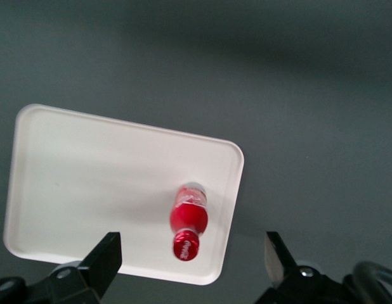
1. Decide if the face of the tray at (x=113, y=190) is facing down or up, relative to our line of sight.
Down.
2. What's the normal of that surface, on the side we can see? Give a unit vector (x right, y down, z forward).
(0.02, 0.13, -0.99)
